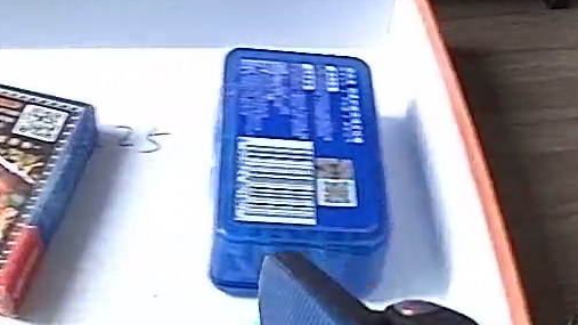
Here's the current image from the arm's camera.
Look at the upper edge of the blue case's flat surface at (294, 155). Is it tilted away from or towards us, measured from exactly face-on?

away from us

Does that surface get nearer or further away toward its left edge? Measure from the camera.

nearer

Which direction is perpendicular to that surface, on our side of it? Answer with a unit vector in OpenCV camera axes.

(0.13, -0.63, -0.77)

